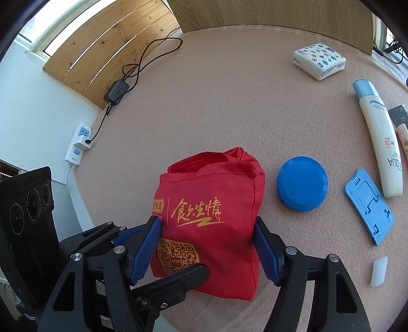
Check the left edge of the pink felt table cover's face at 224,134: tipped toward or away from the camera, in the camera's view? away
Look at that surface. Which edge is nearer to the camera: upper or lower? lower
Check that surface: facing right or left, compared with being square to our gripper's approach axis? left
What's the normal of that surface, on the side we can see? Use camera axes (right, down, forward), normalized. (-0.41, -0.34, -0.85)
